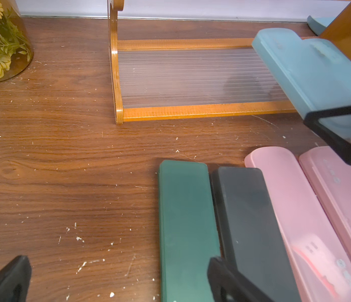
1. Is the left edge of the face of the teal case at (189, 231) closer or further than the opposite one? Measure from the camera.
Closer.
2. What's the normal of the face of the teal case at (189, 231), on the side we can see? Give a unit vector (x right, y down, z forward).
(0.30, -0.48, -0.83)
